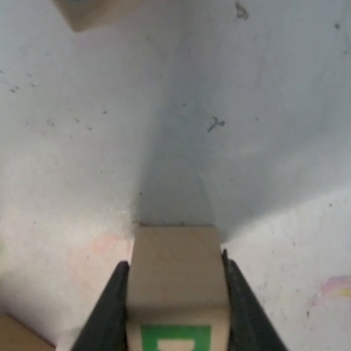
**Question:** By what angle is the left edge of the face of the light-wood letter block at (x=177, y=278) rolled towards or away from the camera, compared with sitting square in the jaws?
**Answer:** Away from the camera by 1°.

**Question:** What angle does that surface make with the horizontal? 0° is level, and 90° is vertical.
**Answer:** 86°.

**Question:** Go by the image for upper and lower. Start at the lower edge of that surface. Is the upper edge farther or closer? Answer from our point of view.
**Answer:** Farther.

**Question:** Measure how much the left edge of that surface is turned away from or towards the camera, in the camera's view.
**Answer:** 0°.

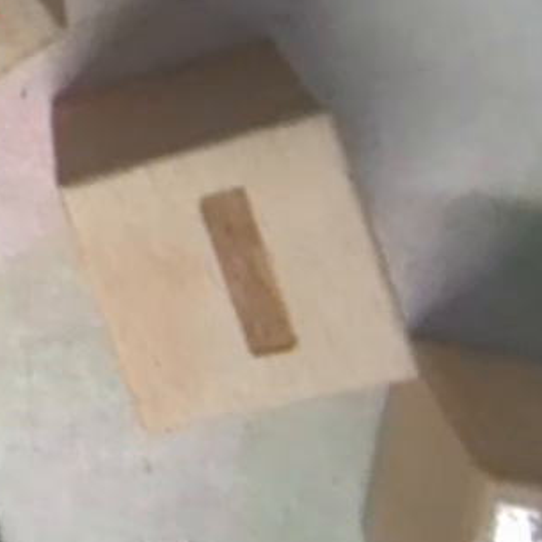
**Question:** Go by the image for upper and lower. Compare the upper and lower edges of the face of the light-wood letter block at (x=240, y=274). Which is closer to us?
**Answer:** The upper edge.

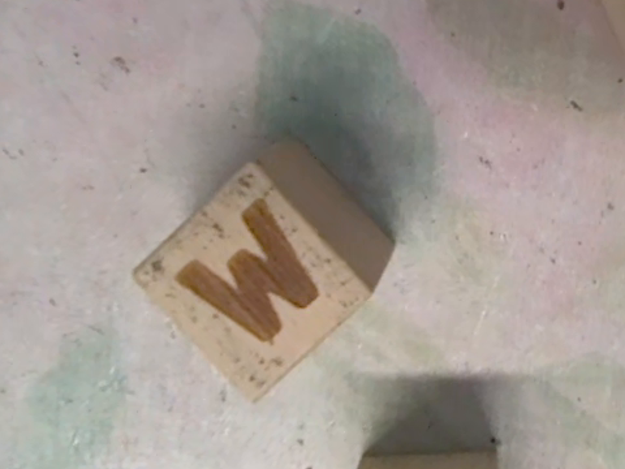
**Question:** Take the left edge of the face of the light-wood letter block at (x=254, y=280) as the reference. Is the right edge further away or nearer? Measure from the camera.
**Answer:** Nearer.

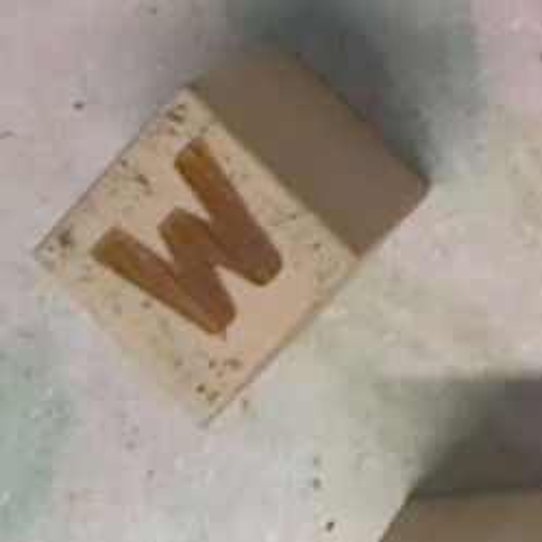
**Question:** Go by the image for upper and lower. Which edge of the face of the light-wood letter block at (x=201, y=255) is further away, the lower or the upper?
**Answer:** The lower edge.

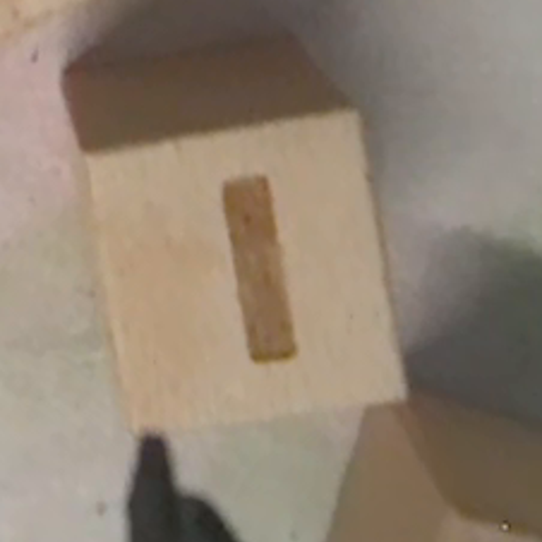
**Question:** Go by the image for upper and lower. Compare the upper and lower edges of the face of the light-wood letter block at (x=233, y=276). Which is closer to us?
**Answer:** The upper edge.

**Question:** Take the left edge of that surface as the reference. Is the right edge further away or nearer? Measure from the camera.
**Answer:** Further away.

